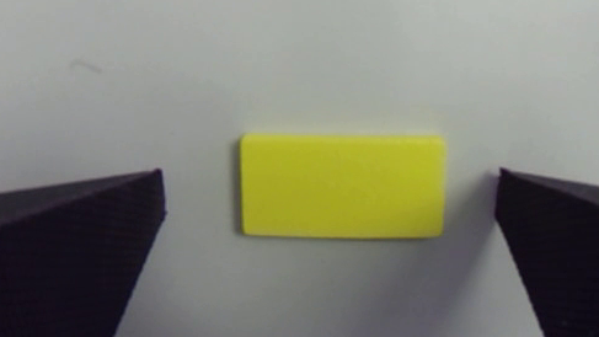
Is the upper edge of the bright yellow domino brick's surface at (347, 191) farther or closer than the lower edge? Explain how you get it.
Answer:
Normal (right, down, forward): [-0.08, 0.24, -0.97]
Result: closer
